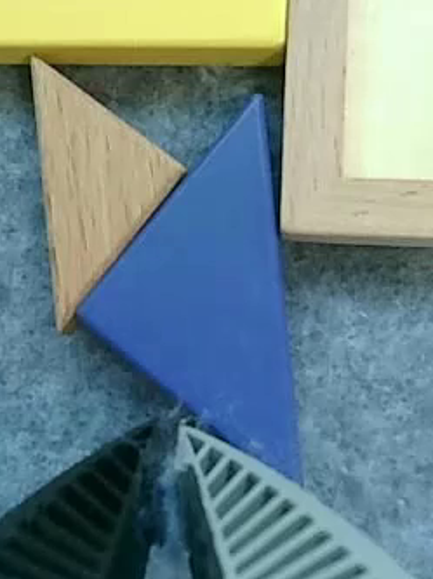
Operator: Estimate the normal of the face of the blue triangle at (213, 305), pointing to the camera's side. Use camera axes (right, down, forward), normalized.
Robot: [-0.06, -0.13, -0.99]
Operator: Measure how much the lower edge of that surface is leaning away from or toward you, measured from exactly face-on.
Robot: toward by 6 degrees
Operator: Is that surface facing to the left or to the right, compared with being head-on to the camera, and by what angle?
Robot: left by 4 degrees
